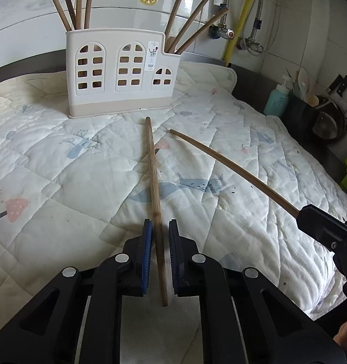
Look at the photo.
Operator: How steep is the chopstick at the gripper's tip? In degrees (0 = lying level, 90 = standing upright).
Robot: 1 deg
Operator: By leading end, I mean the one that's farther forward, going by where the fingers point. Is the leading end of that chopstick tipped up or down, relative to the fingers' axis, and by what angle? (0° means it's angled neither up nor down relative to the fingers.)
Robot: 32 deg up
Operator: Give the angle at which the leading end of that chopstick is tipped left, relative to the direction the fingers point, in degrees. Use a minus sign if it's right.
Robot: 6
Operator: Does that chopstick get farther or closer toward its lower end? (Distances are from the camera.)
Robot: closer
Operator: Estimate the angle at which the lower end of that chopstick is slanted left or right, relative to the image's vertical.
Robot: 5 deg right
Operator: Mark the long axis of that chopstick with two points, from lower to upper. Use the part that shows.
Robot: (165,305) and (148,116)
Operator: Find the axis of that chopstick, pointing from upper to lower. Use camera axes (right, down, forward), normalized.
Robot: (0.14, 0.73, -0.67)
